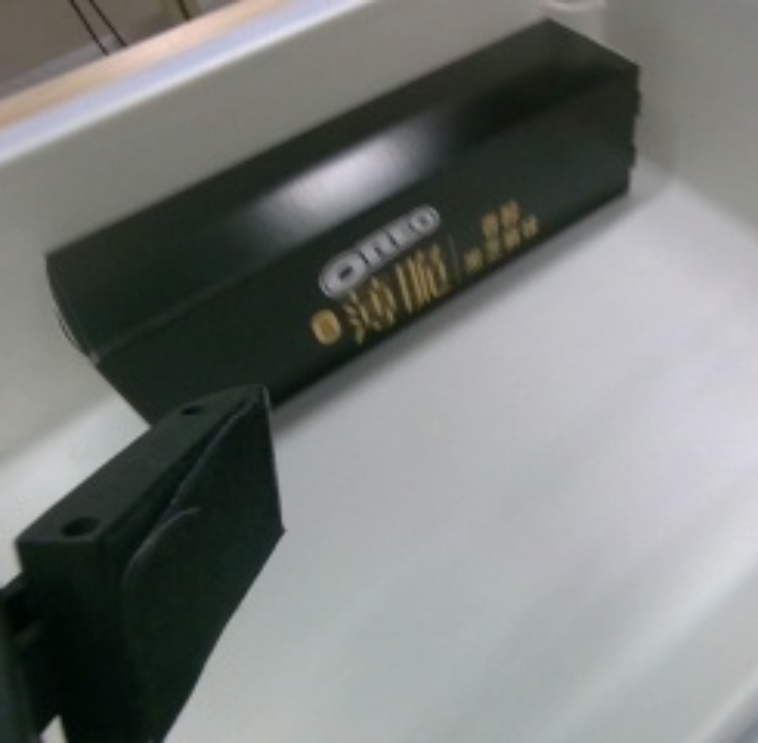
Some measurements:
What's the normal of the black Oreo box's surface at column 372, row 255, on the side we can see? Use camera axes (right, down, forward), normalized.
(0.50, 0.60, -0.63)
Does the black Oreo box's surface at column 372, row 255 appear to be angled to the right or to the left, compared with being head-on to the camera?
right
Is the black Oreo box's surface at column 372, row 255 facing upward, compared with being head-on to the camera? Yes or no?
no
